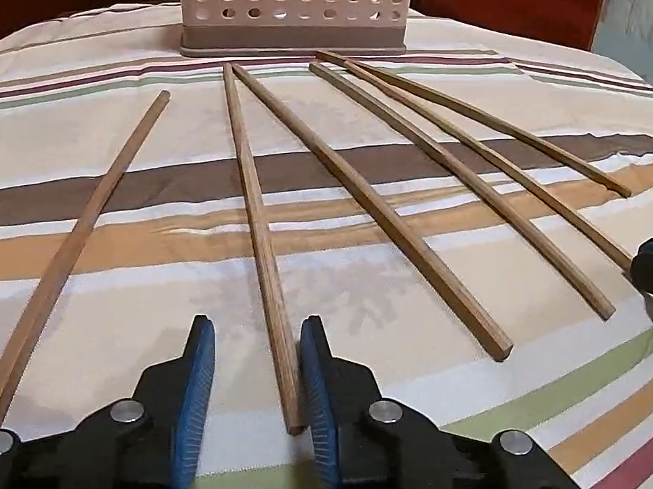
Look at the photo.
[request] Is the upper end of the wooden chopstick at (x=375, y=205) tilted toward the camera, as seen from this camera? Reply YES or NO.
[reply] NO
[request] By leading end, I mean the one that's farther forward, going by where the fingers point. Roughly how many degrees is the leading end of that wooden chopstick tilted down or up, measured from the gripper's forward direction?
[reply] 27° up
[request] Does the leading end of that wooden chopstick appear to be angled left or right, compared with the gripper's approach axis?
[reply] left
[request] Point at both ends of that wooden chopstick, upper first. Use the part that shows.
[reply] (x=231, y=65) and (x=507, y=355)
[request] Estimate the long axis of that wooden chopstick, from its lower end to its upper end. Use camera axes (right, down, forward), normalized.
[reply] x=-0.50, y=-0.65, z=0.57
